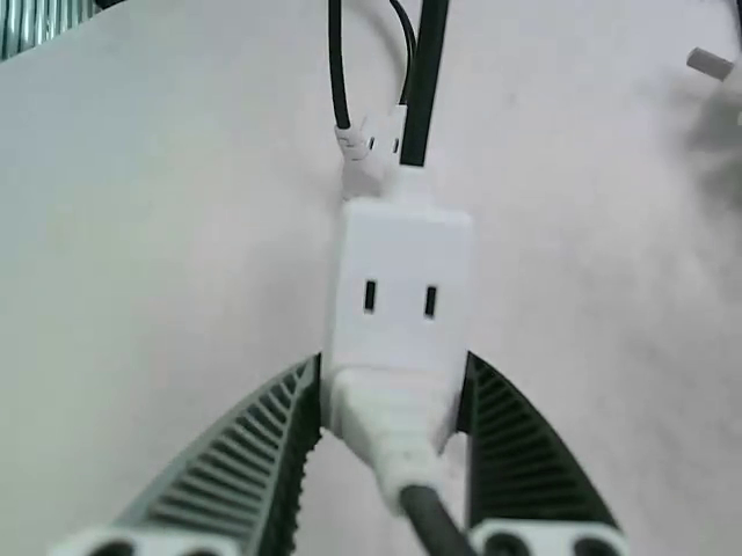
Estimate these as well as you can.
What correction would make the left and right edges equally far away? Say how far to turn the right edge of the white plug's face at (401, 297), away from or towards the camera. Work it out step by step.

Normal (right, down, forward): x=0.03, y=0.04, z=-1.00
Result: Turn it 5° towards the camera.

